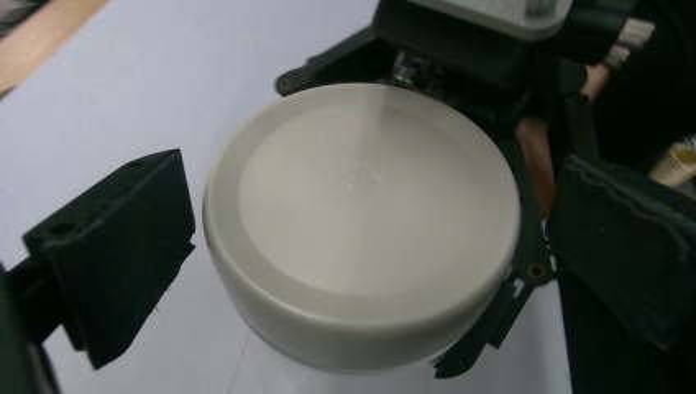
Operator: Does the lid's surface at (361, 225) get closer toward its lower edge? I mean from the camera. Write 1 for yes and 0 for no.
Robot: 1
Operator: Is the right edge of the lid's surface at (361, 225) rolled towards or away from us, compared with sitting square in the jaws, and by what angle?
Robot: 0 degrees
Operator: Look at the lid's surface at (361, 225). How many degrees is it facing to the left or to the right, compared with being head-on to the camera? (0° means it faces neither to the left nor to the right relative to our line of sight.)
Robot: Right by 2 degrees
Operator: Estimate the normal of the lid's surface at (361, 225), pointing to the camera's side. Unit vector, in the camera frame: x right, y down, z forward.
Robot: [0.00, -0.56, -0.83]
